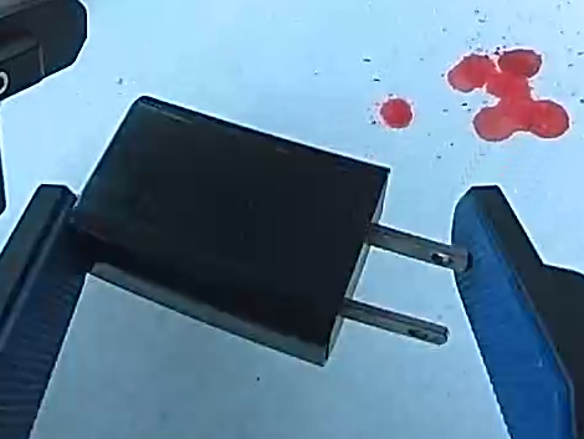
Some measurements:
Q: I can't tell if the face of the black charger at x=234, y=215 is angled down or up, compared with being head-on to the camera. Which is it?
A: Up
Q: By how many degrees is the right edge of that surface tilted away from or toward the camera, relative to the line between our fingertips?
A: Toward by 1 deg
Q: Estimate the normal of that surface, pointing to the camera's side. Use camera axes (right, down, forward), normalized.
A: (0.02, -0.38, -0.93)
